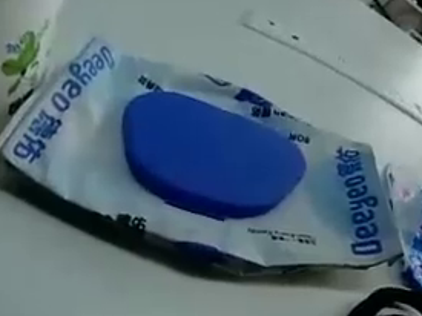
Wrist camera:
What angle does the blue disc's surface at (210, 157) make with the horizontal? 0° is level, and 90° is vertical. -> 1°
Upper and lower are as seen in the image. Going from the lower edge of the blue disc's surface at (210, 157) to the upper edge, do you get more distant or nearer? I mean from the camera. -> more distant
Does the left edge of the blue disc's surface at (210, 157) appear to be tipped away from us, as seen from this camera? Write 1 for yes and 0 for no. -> 0
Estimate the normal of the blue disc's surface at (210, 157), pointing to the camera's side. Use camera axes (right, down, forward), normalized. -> x=0.29, y=-0.68, z=-0.68
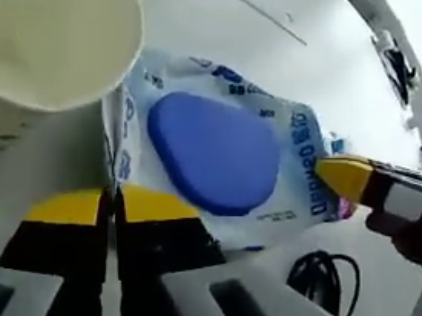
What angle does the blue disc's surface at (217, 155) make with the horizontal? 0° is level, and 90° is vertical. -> 6°
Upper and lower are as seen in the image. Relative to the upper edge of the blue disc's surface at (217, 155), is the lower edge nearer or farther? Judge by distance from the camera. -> nearer
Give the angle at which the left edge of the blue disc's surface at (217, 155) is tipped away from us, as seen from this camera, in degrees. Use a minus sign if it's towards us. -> -44
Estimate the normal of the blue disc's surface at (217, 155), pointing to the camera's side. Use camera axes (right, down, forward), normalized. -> x=0.66, y=-0.23, z=-0.71
